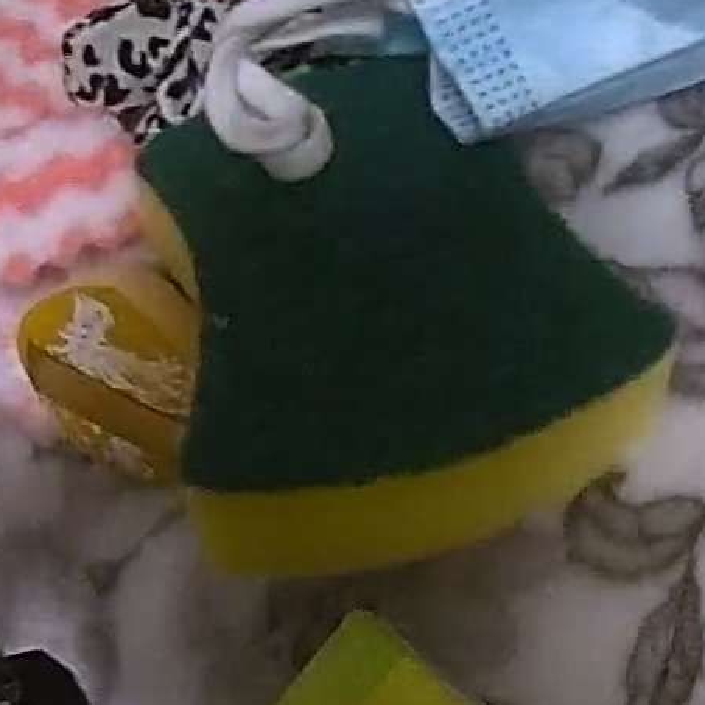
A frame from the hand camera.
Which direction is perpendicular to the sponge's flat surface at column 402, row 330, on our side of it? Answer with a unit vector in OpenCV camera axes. x=-0.09, y=-0.62, z=-0.78
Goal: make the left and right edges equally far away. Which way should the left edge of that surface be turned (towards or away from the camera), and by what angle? turn it towards the camera by 3°
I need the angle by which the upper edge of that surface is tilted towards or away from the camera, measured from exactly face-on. away by 40°
